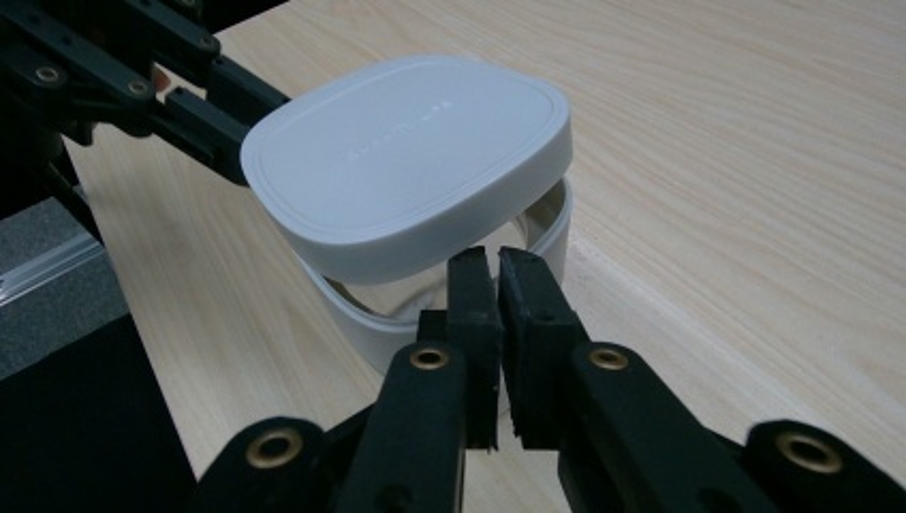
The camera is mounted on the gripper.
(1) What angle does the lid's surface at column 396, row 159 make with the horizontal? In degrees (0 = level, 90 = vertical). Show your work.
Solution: Normal (right, down, forward): x=-0.18, y=-0.63, z=-0.76
Up: x=-0.10, y=-0.58, z=-0.81
Result: 6 degrees
